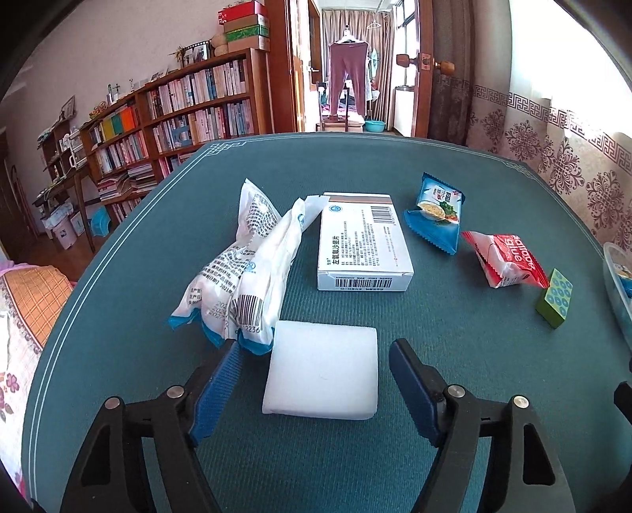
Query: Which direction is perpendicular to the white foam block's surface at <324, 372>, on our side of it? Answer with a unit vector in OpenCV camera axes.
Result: [0.02, -0.65, -0.76]
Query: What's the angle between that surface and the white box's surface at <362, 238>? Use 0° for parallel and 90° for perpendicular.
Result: 6°
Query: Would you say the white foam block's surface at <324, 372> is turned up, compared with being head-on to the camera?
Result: yes
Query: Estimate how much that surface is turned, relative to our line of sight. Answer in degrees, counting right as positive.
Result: 3
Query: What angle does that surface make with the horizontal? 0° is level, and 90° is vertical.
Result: 7°
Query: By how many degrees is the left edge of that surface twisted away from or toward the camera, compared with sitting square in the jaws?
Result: 1° toward
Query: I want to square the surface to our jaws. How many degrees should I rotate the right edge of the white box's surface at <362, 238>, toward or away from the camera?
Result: turn it 2° away from the camera
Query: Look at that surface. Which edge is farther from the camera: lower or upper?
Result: upper
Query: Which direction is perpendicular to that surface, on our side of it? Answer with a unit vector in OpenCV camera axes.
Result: [-0.03, -0.72, -0.69]
